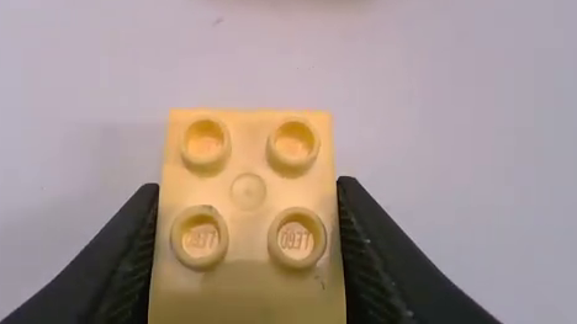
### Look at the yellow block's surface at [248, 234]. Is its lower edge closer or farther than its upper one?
Closer

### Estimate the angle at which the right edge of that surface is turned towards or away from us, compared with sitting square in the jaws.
2 deg away

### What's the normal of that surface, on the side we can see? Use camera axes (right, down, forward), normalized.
(0.11, -0.29, -0.95)

